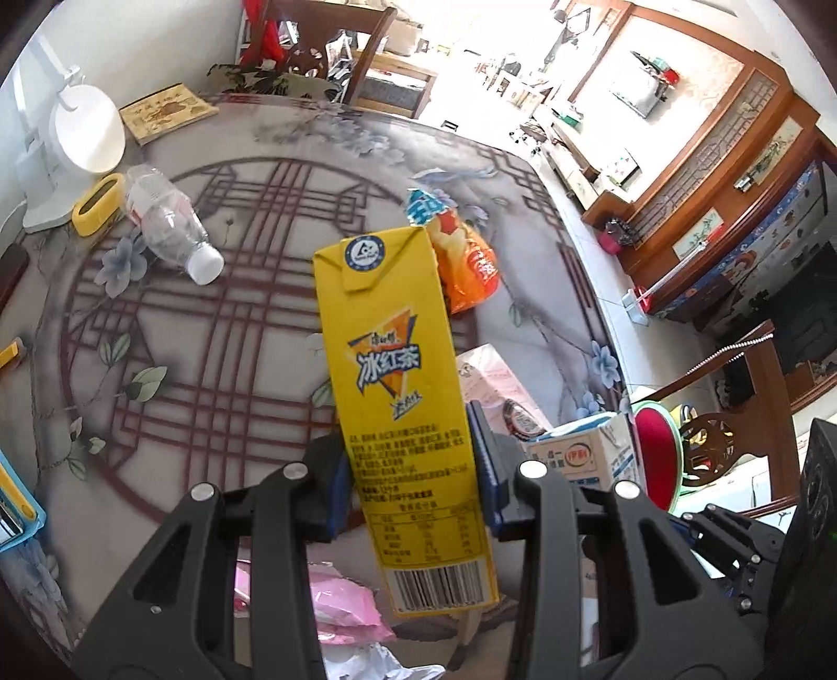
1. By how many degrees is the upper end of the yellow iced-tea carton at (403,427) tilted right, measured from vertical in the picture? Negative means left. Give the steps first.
Ends: upper (368,233); lower (446,615)
Result: -12
